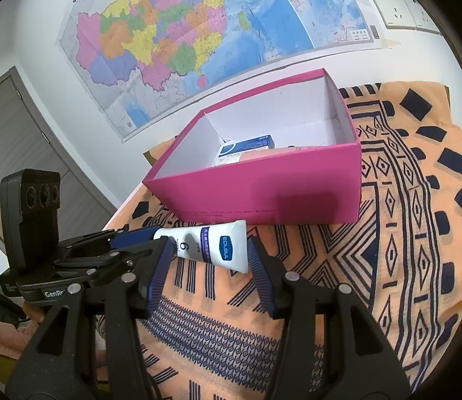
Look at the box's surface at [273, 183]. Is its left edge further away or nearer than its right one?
Further away.
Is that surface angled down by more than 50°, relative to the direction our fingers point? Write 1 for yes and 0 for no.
0
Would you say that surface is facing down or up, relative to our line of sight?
Down.
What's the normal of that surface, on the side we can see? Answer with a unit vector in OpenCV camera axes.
x=-0.32, y=0.77, z=-0.55
